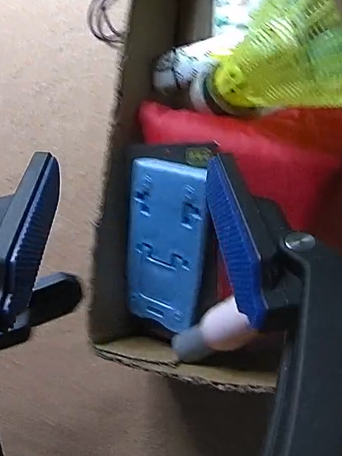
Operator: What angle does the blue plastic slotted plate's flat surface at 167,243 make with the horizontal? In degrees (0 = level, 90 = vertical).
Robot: 25 deg.
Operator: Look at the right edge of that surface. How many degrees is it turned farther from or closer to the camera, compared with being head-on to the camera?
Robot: Closer to the camera by 37 deg.
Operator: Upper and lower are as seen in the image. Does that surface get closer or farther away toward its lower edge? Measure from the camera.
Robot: Farther away.
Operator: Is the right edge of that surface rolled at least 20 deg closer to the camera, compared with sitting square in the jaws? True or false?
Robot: True.
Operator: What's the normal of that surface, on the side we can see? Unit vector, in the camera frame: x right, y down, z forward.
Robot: x=-0.58, y=0.19, z=-0.79
